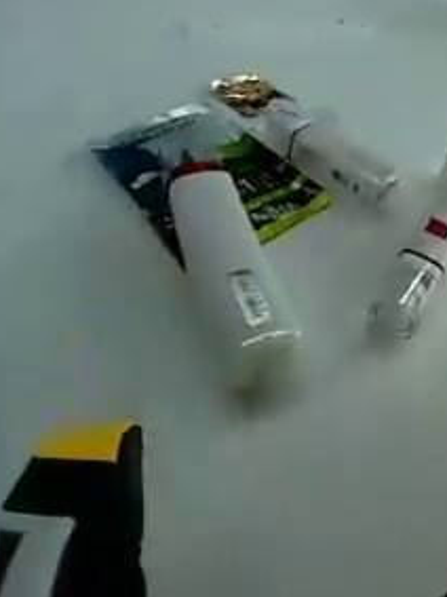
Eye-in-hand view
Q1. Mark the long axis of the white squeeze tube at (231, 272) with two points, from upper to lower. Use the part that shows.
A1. (190, 163) and (278, 379)

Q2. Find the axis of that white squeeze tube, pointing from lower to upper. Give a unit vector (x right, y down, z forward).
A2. x=-0.30, y=-0.78, z=0.54

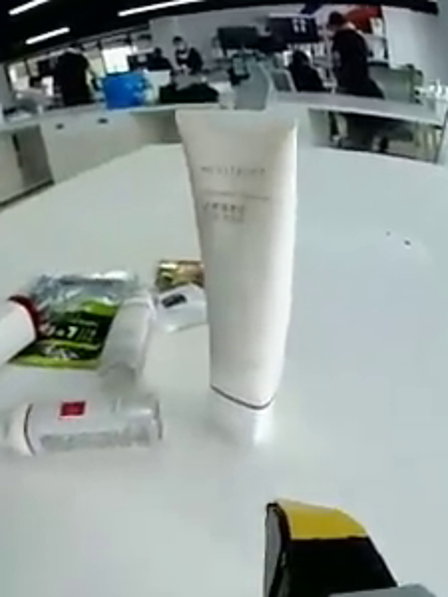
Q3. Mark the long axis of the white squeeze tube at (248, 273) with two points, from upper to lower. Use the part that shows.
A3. (235, 108) and (239, 440)

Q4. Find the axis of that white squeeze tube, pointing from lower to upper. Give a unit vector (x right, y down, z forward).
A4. x=-0.01, y=-0.90, z=-0.44

